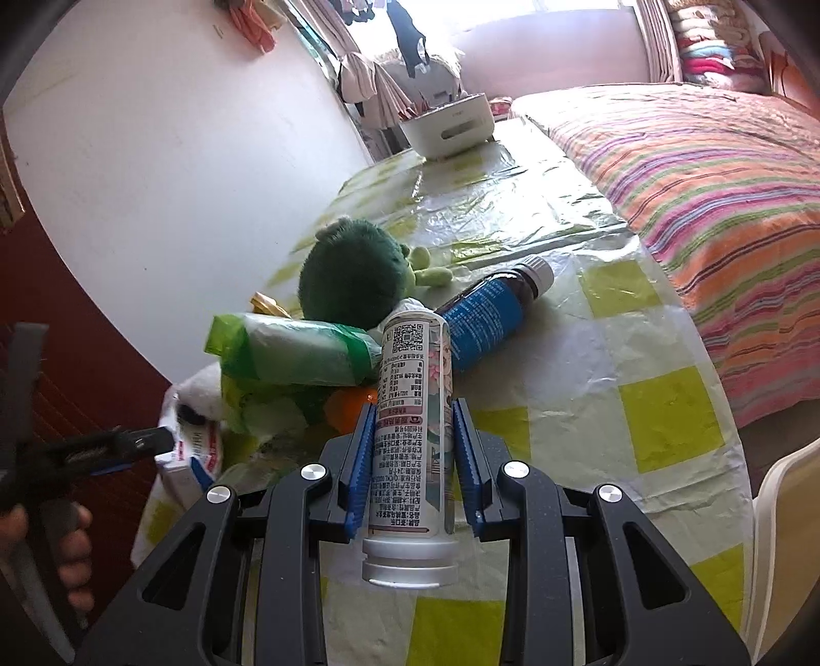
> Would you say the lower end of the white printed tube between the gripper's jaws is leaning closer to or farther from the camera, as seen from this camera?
Closer.
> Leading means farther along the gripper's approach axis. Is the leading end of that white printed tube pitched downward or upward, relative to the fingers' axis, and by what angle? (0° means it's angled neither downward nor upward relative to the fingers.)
40 degrees up.
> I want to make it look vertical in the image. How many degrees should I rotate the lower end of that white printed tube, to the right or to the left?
Turn it 2 degrees right.
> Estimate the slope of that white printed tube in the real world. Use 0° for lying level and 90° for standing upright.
9 degrees.
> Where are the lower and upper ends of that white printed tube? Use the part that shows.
408,589 and 416,308
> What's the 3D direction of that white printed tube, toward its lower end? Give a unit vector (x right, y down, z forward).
[-0.03, 0.81, -0.59]
